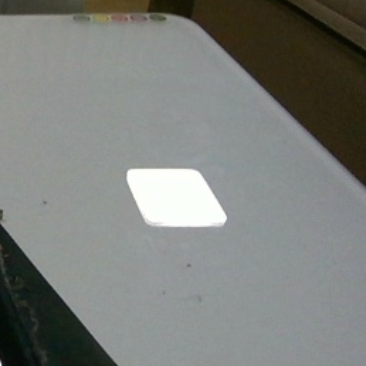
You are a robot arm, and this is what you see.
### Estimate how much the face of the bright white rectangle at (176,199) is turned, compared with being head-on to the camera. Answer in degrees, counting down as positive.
-53

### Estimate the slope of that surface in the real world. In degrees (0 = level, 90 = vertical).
0°

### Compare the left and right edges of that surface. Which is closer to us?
The left edge

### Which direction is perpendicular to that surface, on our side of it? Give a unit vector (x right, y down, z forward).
x=0.23, y=-0.79, z=-0.57

